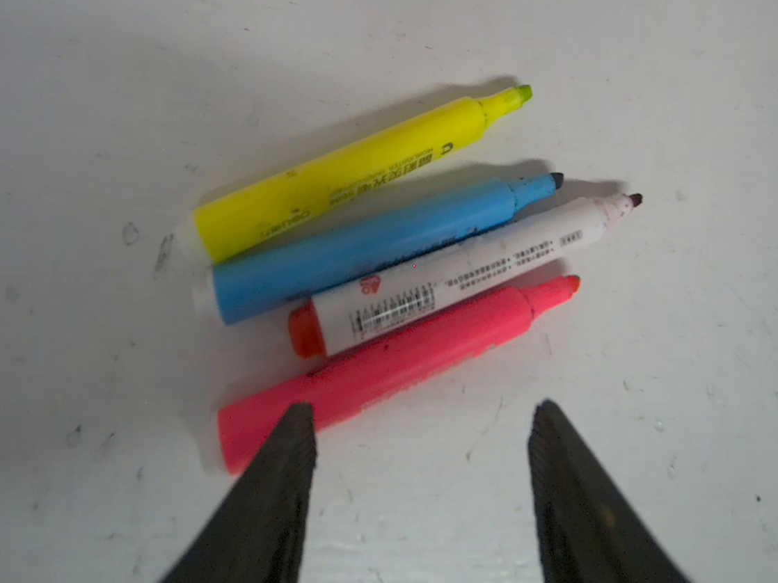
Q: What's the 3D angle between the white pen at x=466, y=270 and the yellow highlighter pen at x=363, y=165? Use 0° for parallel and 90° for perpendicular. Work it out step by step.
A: Ends: right x=641, y=196; left x=292, y=342
Axis, left to right (right, down, forward): [0.92, -0.33, 0.22]
Other ends: right x=531, y=89; left x=178, y=247
Other axis, left to right: [0.87, -0.44, 0.20]
Result: 7°
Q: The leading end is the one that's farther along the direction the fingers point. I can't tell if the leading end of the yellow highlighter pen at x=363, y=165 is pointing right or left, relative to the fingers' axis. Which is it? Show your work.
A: Ends: right x=531, y=89; left x=178, y=247
Axis, left to right (right, down, forward): [0.87, -0.44, 0.20]
Fingers: [0.04, -0.67, 0.75]
Result: Right
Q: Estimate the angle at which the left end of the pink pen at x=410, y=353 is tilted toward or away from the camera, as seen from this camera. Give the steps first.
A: Ends: left x=219, y=434; right x=580, y=281
Axis, right to left (right, down, forward): [-0.93, 0.30, -0.21]
Result: Toward by 14°
